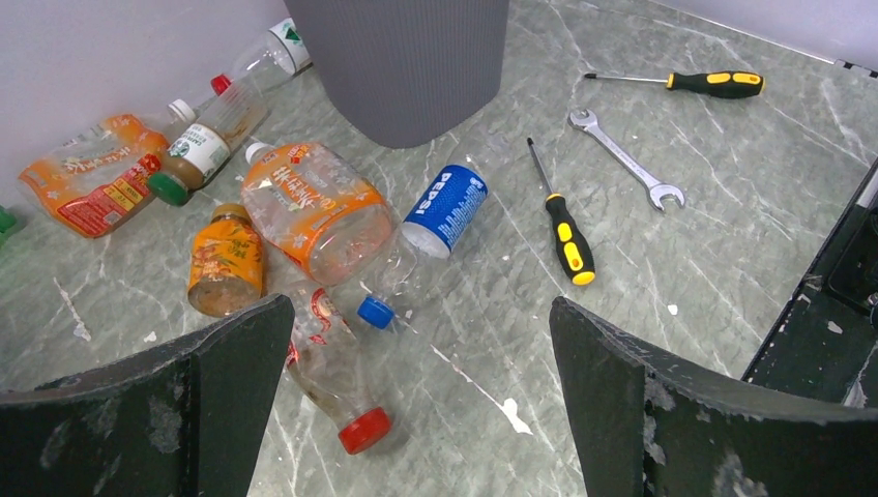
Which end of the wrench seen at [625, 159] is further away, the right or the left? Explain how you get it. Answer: Ends: right [679, 210]; left [573, 110]
Axis, left to right (right, down, forward): [0.46, 0.73, -0.50]
Result: the left end
